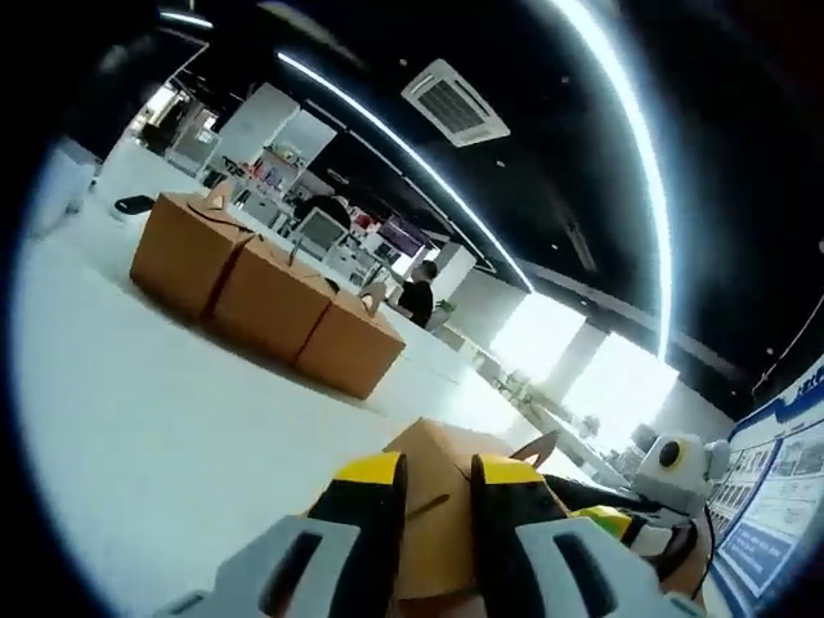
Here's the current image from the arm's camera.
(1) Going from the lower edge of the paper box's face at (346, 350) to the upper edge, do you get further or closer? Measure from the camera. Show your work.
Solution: Normal (right, down, forward): x=0.38, y=0.36, z=-0.85
Result: Closer.
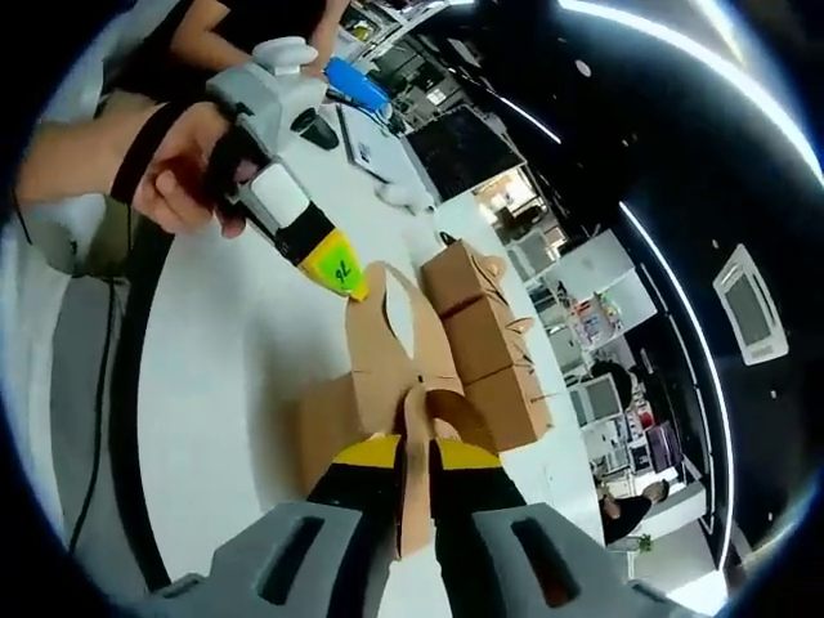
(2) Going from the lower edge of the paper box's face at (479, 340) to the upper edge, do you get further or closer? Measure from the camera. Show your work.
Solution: Normal (right, down, forward): x=-0.66, y=-0.22, z=-0.72
Result: Further.
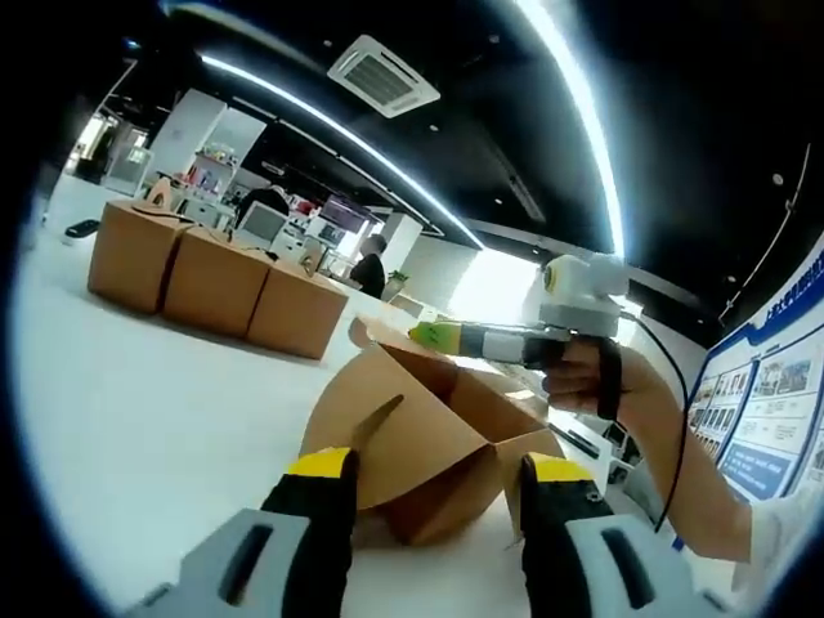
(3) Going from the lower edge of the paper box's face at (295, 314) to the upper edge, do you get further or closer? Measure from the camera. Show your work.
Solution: Normal (right, down, forward): x=0.57, y=0.36, z=-0.74
Result: Closer.
